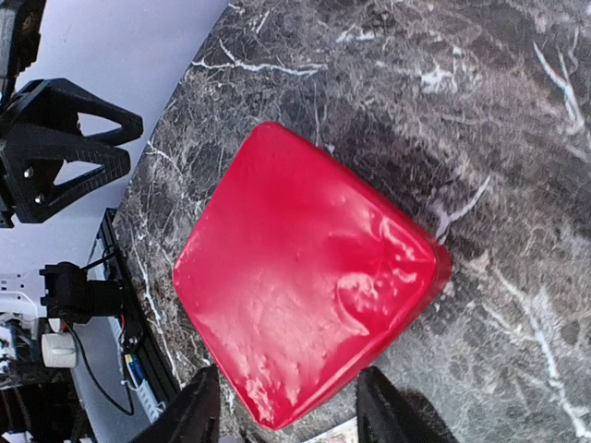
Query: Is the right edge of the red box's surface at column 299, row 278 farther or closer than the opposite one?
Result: closer
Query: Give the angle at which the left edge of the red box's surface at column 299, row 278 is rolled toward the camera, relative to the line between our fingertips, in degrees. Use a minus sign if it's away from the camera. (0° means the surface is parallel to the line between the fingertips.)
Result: -37
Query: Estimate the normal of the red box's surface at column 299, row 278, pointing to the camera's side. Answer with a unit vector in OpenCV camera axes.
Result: x=-0.59, y=-0.14, z=-0.80
